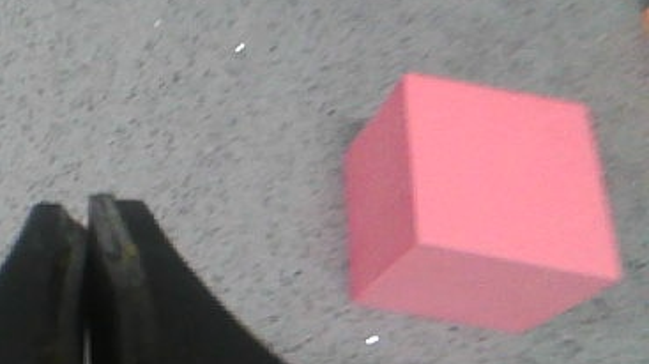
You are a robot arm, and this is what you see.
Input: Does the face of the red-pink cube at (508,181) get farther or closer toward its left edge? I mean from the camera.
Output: closer
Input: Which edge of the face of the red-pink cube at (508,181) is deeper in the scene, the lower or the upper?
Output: the upper edge
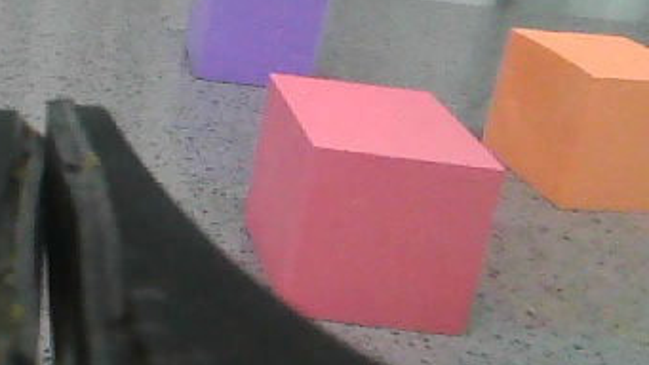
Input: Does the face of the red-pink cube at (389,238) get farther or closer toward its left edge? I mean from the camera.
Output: closer
